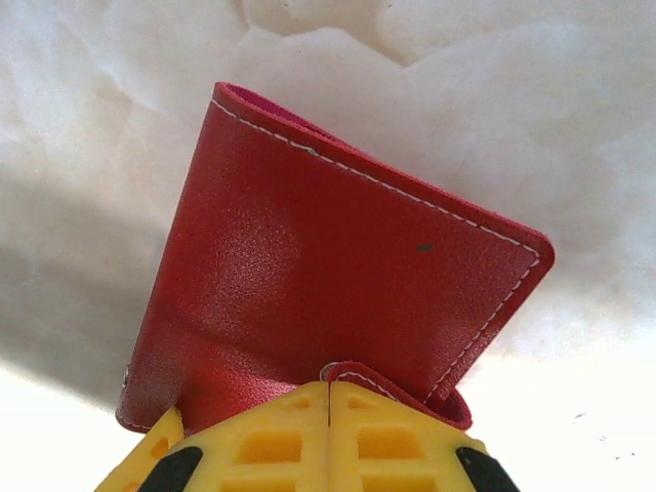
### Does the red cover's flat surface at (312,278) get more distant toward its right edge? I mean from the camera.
No

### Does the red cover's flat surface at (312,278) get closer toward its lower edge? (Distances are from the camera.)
No

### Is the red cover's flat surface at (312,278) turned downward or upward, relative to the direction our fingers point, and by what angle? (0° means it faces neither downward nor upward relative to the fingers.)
Upward by 1 degree

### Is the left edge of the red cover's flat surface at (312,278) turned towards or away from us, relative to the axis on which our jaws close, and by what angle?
Away from us by 9 degrees

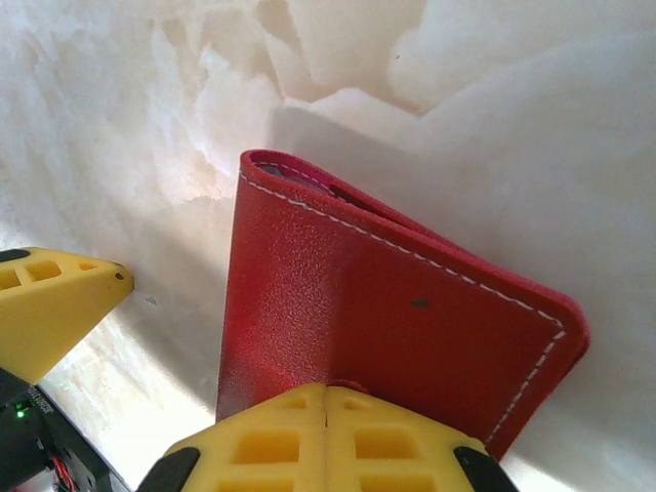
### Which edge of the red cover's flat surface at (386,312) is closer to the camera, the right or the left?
The right edge

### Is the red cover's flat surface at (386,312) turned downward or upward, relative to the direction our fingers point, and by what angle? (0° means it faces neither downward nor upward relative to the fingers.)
Upward by 3 degrees

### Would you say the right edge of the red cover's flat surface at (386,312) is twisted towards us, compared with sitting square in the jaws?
Yes

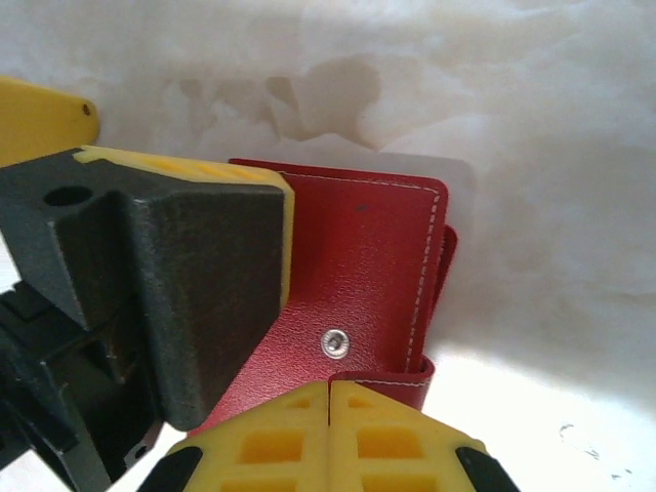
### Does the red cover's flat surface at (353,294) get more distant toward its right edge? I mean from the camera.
No

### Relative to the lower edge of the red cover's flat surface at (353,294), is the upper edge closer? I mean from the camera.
Yes

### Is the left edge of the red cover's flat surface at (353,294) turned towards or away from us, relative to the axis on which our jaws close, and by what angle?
Away from us by 15 degrees

